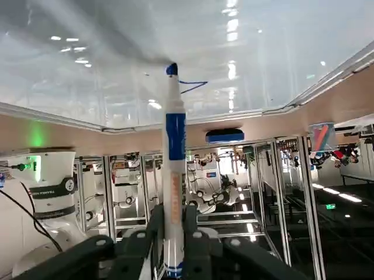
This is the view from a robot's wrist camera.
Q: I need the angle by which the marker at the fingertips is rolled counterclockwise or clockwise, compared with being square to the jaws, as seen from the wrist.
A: clockwise by 1 degree
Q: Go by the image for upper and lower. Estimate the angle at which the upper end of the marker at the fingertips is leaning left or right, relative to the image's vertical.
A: 0 degrees
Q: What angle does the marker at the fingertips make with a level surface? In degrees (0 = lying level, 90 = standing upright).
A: 79 degrees
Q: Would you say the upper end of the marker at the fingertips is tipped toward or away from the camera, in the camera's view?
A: toward
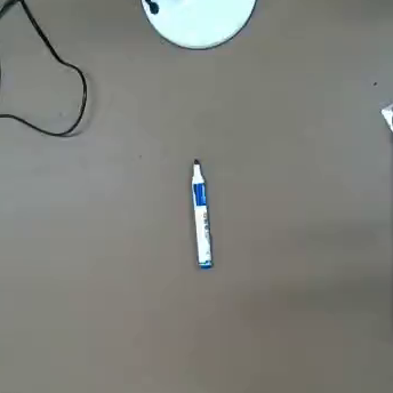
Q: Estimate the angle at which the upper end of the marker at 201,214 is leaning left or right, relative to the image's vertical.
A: left by 5 degrees
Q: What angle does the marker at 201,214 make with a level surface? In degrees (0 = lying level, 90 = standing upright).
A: 1 degree
